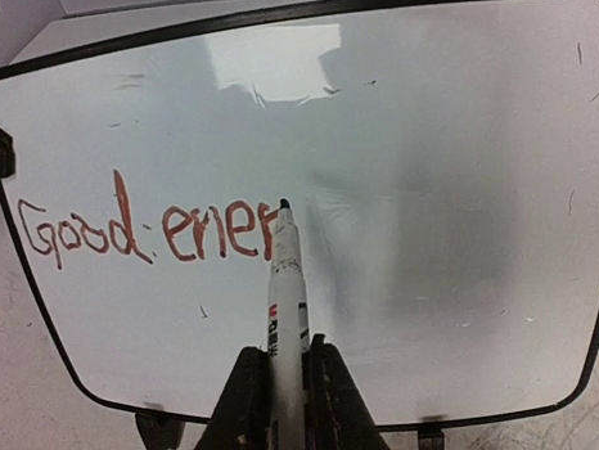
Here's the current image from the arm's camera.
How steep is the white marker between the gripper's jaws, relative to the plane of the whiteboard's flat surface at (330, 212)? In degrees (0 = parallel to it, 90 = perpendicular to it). 77 degrees
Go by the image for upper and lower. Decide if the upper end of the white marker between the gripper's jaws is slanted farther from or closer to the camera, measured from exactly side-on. Farther
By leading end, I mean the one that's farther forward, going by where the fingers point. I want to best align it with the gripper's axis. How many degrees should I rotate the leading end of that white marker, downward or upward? Turn it up by 4 degrees
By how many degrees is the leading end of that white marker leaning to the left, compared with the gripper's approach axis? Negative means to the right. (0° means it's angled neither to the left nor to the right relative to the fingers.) 0
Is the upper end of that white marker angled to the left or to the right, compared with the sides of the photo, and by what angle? 0 degrees
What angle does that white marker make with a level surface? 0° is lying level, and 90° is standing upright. 23 degrees
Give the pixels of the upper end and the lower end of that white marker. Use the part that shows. (286, 199) and (287, 449)
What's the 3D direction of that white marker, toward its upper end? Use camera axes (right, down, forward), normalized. (-0.03, -0.55, 0.84)
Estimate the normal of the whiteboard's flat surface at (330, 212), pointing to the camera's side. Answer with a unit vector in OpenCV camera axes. (-0.15, 0.43, -0.89)
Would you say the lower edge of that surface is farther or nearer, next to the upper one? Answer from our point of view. Farther
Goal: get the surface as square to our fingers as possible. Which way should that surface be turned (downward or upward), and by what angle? Turn it down by 11 degrees
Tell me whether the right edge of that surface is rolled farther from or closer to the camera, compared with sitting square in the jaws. Closer
